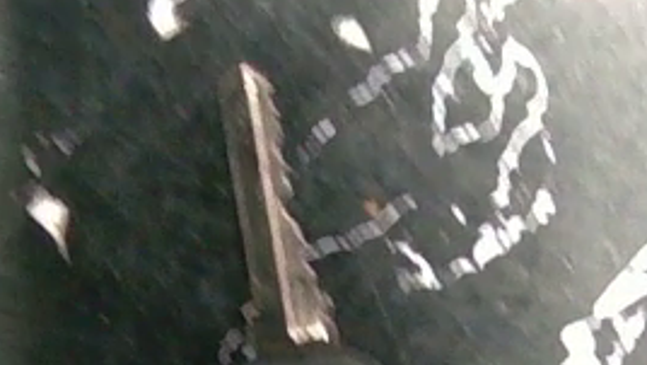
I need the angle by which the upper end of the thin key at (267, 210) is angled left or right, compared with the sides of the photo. Left by 10°.
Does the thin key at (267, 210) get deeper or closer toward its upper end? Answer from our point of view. Closer.
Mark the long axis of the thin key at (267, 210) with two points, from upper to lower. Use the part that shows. (240, 64) and (293, 349)
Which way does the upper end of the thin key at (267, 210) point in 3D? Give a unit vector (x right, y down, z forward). [-0.15, -0.93, -0.33]
